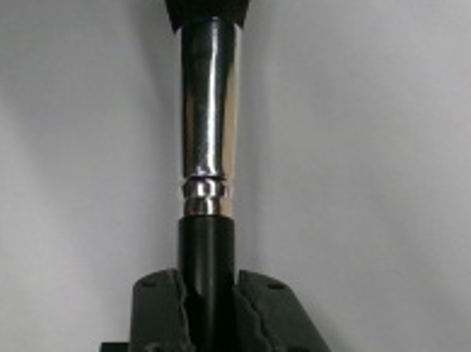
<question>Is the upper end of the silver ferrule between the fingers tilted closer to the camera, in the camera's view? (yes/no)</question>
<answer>No.</answer>
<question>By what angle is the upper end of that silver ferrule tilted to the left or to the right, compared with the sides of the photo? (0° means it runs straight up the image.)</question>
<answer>Right by 1 degree.</answer>
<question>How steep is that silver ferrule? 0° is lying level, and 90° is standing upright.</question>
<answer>10 degrees.</answer>
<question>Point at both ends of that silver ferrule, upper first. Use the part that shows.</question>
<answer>(210, 20) and (206, 215)</answer>
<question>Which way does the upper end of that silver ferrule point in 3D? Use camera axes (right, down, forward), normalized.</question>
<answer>(0.00, -0.97, 0.24)</answer>
